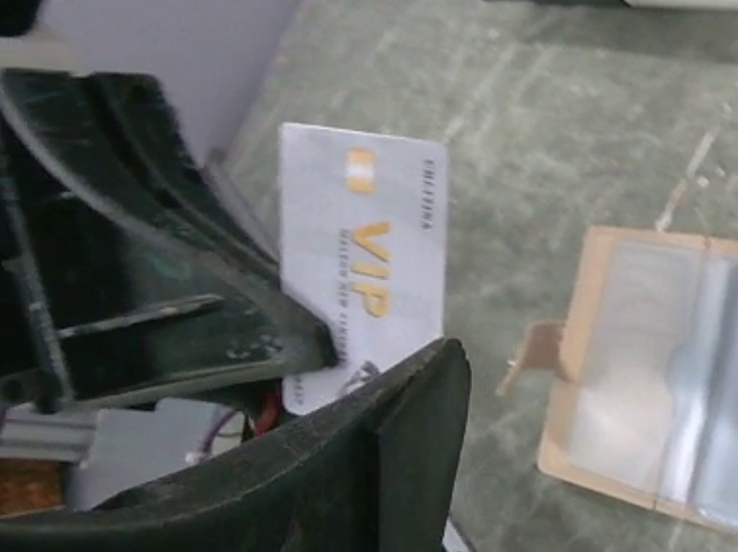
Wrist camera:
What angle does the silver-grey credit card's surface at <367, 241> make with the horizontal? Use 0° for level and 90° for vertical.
32°

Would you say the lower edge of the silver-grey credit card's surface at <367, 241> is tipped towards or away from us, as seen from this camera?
away

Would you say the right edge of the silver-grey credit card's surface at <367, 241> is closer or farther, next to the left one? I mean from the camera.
closer

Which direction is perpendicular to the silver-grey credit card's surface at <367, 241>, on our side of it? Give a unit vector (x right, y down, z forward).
(-0.64, 0.20, -0.74)

